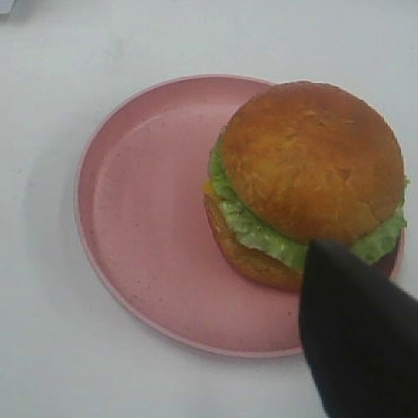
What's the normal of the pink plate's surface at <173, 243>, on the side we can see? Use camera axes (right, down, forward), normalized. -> (0.12, -0.53, -0.84)
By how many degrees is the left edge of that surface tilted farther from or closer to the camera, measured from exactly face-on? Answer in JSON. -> {"direction": "closer", "degrees": 5}
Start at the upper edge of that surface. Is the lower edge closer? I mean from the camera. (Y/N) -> Y
